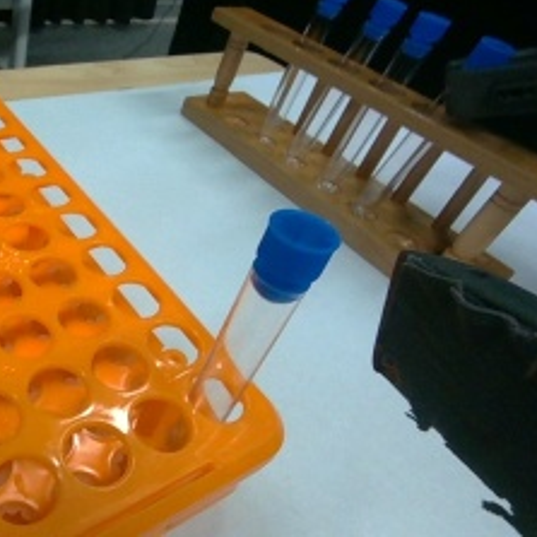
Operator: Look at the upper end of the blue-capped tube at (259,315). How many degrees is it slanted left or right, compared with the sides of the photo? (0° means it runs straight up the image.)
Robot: 30° right.
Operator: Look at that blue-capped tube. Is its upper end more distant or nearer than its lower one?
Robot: Nearer.
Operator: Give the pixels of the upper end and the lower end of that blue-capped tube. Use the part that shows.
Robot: (317,215) and (202,413)
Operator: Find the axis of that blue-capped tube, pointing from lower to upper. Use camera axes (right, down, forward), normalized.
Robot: [0.38, -0.72, -0.58]
